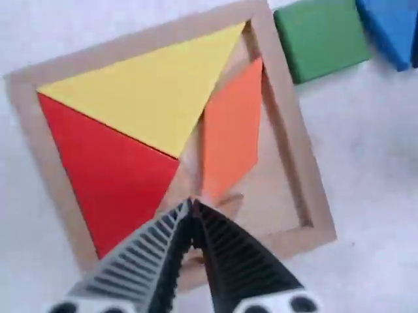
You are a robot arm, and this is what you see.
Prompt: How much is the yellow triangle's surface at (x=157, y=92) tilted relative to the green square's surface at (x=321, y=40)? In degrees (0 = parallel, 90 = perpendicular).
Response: 2 degrees

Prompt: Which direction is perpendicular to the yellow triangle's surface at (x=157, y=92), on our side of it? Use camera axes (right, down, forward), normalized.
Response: (0.09, 0.14, -0.99)

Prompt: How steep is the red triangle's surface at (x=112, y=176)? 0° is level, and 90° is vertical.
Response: 4 degrees

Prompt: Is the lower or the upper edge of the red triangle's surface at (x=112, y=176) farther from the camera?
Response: lower

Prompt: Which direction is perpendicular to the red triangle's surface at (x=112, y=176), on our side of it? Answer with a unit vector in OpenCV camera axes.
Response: (0.05, 0.21, -0.98)

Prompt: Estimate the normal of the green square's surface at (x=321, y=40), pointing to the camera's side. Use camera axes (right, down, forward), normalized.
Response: (0.05, 0.13, -0.99)

